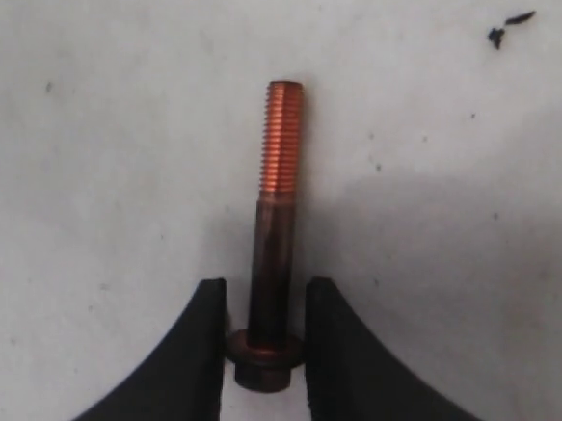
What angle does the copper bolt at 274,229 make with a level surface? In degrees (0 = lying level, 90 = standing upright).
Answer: 4 degrees
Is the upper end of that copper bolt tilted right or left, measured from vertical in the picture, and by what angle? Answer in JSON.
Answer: {"direction": "right", "degrees": 4}
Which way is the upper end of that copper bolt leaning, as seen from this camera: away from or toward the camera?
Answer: toward
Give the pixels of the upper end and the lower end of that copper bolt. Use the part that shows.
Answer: 285,81 and 262,391
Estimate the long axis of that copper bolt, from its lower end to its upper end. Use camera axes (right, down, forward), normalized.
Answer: x=0.08, y=-0.99, z=-0.15
